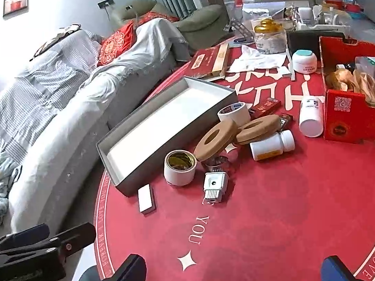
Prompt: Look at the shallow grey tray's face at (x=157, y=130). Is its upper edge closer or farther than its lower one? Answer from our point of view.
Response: Farther

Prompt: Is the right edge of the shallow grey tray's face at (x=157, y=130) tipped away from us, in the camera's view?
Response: Nope

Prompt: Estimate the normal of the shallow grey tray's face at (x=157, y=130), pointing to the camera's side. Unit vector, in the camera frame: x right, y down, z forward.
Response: [-0.39, -0.70, -0.59]

